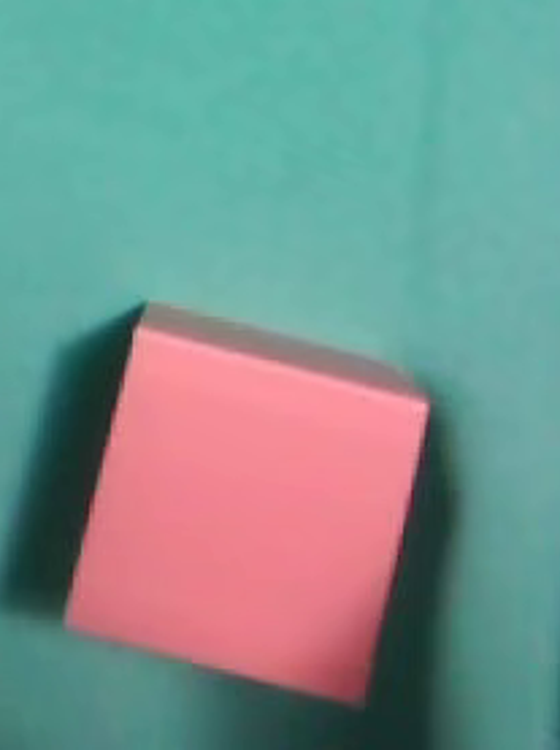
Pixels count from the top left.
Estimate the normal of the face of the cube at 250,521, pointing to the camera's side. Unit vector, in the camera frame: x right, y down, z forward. [0.06, 0.15, -0.99]
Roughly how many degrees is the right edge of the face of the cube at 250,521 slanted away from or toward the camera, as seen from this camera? Away from the camera by 2 deg
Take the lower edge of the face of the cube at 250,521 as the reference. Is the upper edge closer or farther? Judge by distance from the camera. Closer
